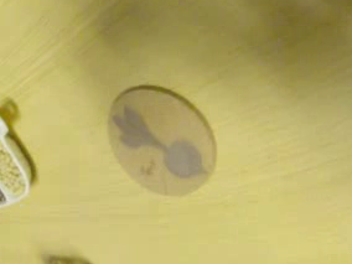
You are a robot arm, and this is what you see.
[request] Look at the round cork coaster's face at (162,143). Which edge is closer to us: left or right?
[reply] Right
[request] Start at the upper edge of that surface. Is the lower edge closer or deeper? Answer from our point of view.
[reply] Deeper
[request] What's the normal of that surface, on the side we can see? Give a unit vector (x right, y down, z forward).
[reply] (-0.45, 0.42, -0.79)
